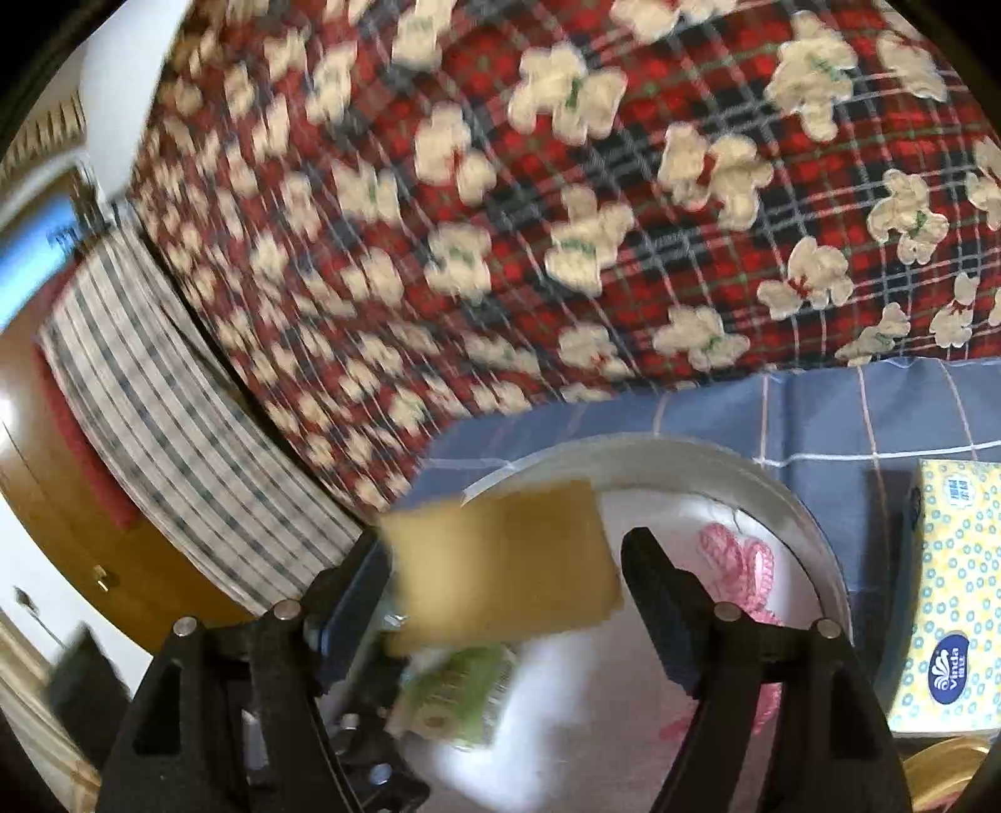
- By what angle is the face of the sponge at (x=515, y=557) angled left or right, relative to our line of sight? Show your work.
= Normal (right, down, forward): (-0.08, -0.70, -0.71)
Result: 3° left
